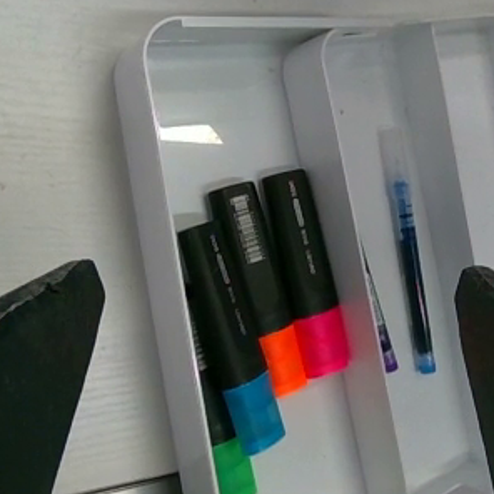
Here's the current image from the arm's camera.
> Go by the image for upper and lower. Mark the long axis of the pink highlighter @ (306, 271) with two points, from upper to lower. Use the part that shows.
(283, 172) and (331, 374)
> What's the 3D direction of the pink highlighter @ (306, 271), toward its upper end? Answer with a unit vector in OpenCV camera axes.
(-0.23, -0.97, -0.08)
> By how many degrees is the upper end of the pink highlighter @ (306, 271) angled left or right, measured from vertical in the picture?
13 degrees left
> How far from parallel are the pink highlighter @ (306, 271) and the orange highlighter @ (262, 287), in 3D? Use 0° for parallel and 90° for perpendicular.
5 degrees
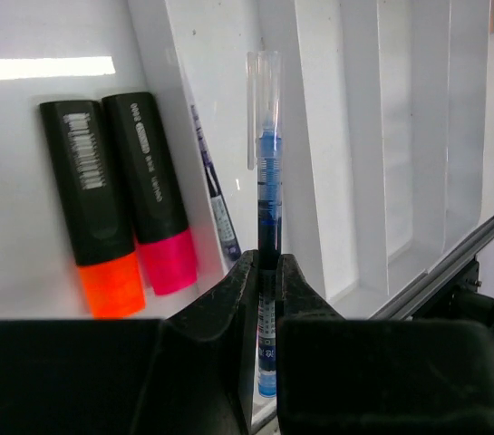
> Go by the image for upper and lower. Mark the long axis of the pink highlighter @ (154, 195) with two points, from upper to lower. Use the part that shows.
(132, 92) and (176, 292)
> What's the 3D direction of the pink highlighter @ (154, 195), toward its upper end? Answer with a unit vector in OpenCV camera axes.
(-0.14, -0.95, -0.27)
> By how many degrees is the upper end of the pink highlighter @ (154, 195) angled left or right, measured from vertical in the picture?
12 degrees left
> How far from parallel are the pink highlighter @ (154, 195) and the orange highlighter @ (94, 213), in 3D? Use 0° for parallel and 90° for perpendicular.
0 degrees
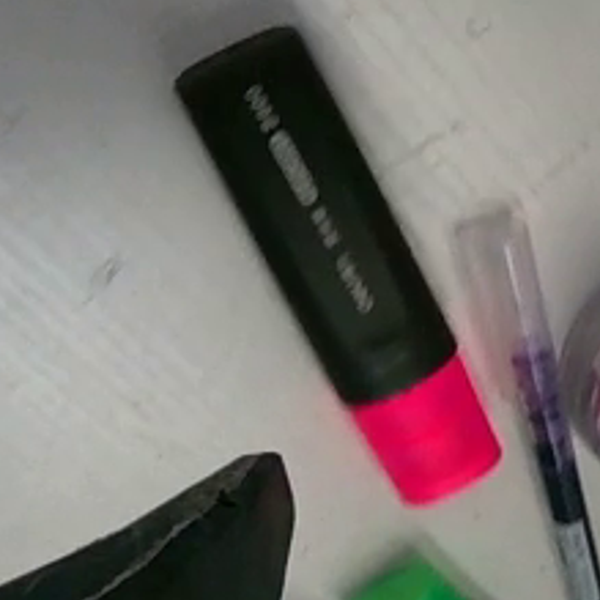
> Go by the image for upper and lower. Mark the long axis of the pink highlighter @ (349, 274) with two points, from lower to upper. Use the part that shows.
(455, 492) and (238, 45)
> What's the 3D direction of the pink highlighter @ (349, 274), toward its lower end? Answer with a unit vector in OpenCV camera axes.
(0.41, 0.81, 0.42)
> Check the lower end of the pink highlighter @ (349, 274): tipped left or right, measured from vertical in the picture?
Right
